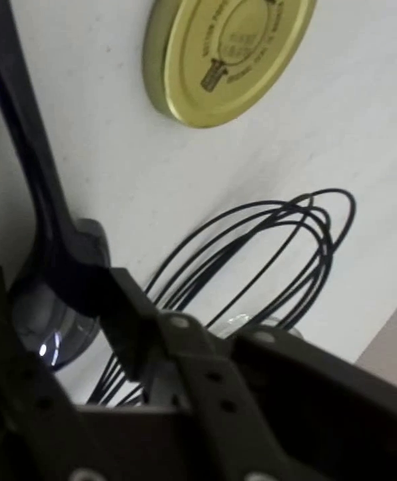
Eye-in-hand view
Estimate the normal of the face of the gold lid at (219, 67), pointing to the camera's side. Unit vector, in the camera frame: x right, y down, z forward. (0.71, 0.50, -0.50)
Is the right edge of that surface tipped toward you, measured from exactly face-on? no
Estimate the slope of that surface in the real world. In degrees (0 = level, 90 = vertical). 2°
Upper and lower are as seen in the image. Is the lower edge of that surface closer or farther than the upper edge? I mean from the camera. farther
